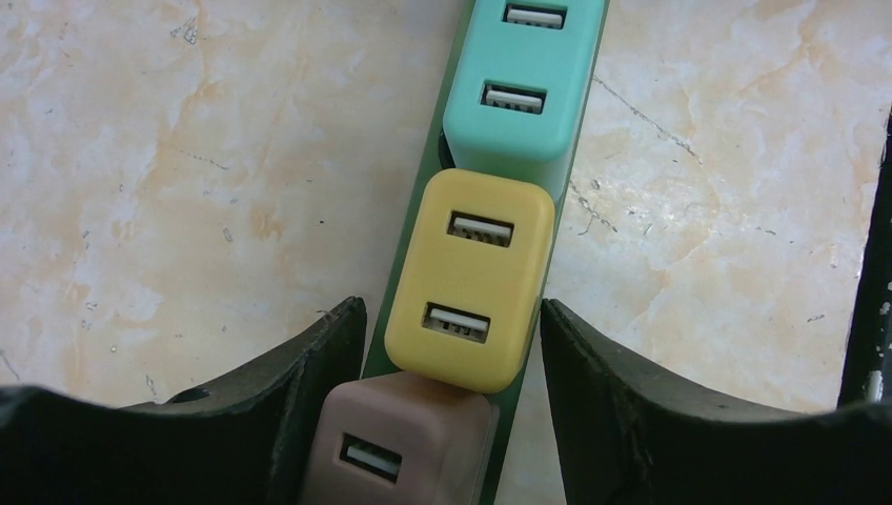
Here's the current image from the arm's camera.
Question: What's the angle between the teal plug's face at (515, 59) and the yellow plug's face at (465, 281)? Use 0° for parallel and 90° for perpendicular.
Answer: 1°

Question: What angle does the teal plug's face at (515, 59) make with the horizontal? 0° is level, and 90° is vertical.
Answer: 3°

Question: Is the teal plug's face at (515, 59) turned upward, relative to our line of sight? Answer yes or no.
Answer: yes

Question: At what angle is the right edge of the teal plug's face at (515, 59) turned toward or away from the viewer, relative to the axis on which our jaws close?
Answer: 6° toward the viewer

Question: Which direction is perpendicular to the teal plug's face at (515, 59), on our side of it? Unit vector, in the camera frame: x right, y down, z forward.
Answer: x=-0.12, y=-0.17, z=-0.98

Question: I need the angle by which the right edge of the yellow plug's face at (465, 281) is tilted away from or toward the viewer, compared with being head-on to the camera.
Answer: 5° toward the viewer

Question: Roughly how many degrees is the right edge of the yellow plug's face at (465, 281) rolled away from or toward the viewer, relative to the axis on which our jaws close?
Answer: 6° toward the viewer

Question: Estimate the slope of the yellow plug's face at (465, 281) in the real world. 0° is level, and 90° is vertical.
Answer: 3°

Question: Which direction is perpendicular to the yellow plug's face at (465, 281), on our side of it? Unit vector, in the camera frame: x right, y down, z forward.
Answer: x=-0.13, y=-0.16, z=-0.98

